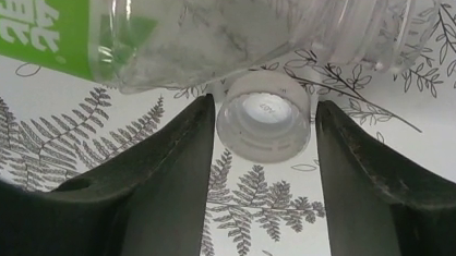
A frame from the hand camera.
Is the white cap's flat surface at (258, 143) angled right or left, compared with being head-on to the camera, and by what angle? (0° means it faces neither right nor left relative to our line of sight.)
3° left
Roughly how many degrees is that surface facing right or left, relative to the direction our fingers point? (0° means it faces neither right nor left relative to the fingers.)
1° left
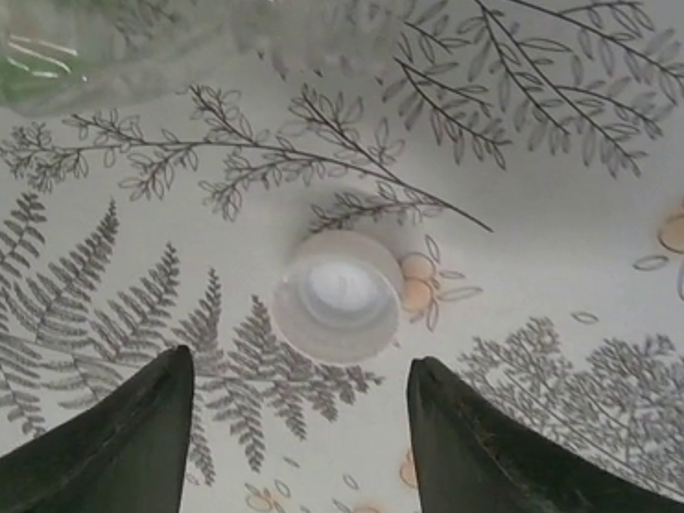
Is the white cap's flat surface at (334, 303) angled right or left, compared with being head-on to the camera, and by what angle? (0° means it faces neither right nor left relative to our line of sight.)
7° left
